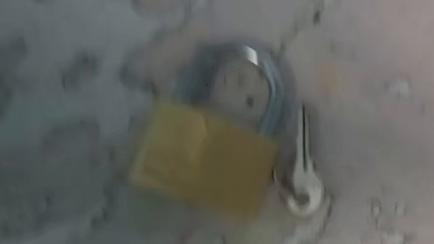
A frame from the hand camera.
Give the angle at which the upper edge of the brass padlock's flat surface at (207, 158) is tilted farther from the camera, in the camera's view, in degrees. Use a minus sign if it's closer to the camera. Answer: 5
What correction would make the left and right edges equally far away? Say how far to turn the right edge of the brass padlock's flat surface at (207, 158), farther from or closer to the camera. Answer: Turn it farther from the camera by 7°.
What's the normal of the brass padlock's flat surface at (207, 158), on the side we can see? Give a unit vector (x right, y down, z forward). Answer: x=-0.10, y=-0.15, z=-0.98
